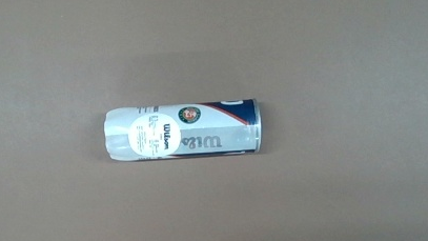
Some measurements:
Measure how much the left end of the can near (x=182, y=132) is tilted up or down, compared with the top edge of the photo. down by 4°
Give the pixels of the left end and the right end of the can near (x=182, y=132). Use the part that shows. (x=104, y=138) and (x=260, y=126)
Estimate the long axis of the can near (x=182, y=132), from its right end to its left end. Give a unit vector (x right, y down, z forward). (-1.00, 0.06, -0.06)
